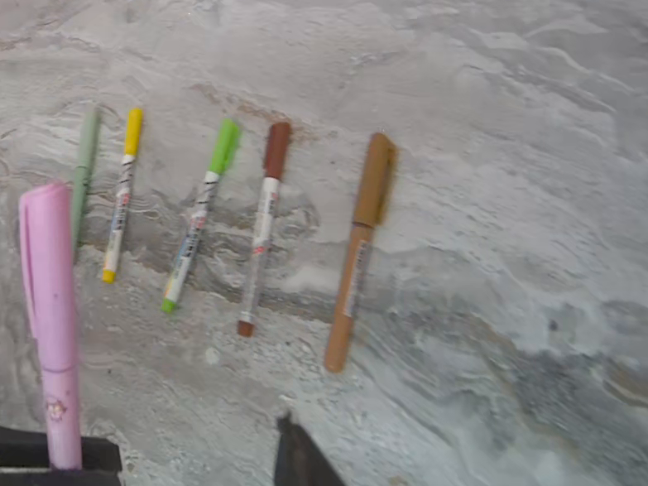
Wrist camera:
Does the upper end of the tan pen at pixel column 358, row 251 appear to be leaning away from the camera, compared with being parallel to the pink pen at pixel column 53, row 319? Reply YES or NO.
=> YES
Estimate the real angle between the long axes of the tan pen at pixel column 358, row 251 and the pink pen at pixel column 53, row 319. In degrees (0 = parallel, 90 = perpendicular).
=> 37 degrees
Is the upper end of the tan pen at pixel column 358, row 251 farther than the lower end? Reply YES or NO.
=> YES
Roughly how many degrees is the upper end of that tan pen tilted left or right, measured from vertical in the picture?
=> 13 degrees right
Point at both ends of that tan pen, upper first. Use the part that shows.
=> column 386, row 134 and column 330, row 371
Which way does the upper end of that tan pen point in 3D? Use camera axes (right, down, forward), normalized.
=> x=0.27, y=-0.93, z=0.24
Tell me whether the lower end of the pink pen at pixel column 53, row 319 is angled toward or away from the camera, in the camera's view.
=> Away from the camera
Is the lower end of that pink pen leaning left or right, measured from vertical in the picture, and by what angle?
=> 5 degrees right
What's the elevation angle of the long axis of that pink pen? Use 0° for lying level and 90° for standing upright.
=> 37 degrees
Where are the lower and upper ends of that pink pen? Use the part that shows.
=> column 66, row 470 and column 41, row 184
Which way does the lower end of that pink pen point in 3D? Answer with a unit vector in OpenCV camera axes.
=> x=-0.03, y=0.93, z=0.35
